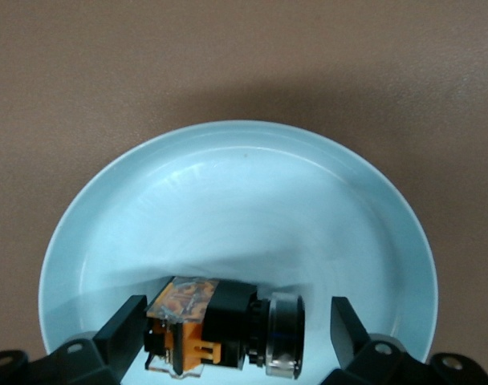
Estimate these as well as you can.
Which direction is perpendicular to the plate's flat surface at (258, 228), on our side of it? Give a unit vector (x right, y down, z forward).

(-0.02, 0.26, -0.97)

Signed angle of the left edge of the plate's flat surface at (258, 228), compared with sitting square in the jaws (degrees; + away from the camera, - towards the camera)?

-1

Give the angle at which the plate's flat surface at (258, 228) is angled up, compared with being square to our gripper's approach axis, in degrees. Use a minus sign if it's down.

-11

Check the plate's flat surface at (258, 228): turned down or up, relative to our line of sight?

Down

